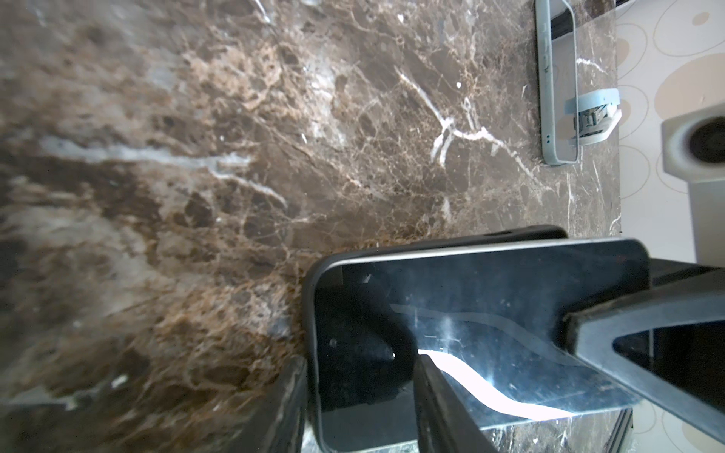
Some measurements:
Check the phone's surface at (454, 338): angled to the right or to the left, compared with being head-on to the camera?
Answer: to the right
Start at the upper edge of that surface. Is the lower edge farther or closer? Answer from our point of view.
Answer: farther
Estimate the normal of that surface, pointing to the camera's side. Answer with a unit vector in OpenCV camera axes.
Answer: x=0.18, y=0.07, z=-0.98
